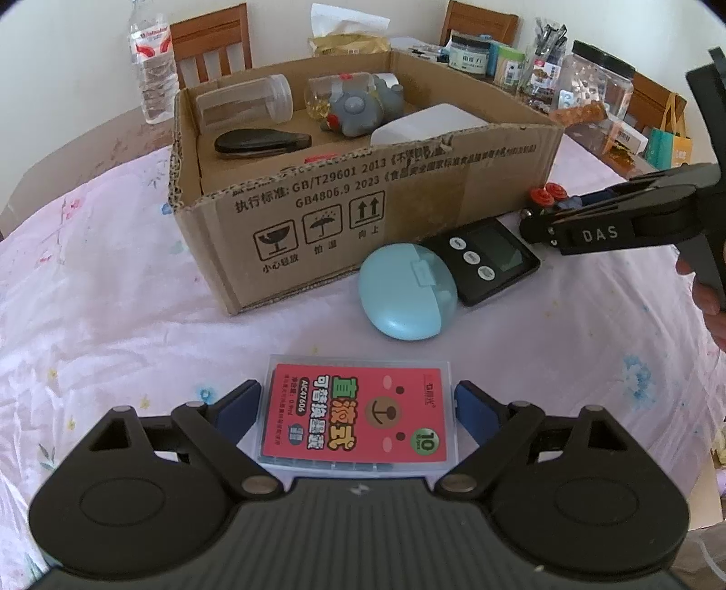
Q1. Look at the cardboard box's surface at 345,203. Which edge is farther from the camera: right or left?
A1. Right

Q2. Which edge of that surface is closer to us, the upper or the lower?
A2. Upper

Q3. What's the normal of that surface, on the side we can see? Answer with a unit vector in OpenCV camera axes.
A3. (0.46, 0.70, -0.55)

